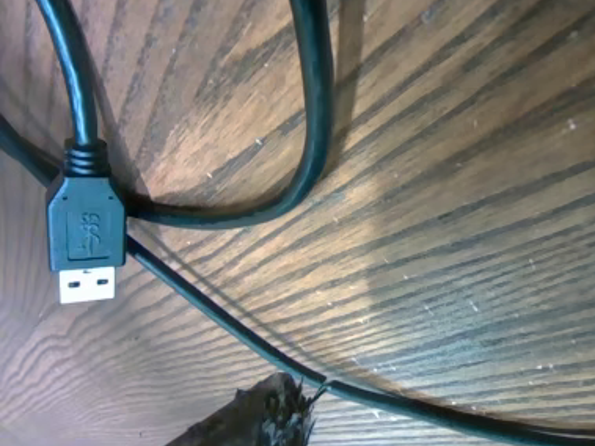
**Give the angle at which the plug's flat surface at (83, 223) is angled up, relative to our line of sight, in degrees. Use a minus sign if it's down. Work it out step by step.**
Normal (right, down, forward): [0.25, 0.45, -0.85]
Result: -27

